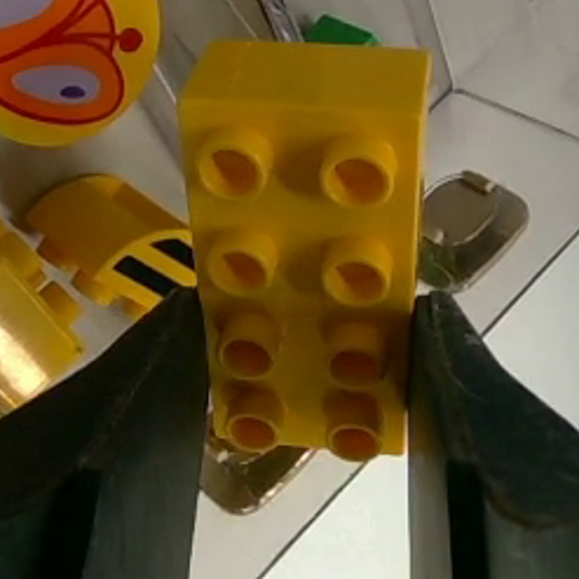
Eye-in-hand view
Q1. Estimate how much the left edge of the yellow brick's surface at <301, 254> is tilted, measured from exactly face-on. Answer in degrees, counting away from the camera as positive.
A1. 11

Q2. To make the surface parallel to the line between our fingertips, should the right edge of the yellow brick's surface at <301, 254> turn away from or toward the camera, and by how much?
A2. Turn it away from the camera by 7°.

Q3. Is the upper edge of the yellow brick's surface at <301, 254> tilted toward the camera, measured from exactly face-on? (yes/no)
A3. Yes.

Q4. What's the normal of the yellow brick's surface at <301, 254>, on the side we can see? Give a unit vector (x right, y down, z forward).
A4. x=-0.16, y=0.61, z=-0.78

